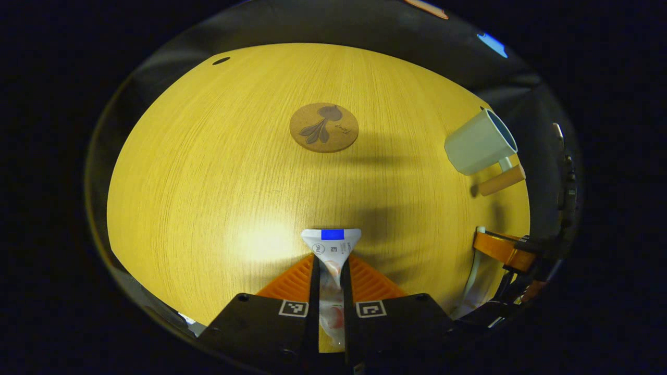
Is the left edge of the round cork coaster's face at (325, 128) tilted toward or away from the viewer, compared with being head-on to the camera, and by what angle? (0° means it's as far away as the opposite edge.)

7 degrees toward the viewer

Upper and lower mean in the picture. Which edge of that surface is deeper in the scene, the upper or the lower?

The upper edge

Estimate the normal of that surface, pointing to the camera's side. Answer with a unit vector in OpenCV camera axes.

(0.14, -0.30, -0.94)

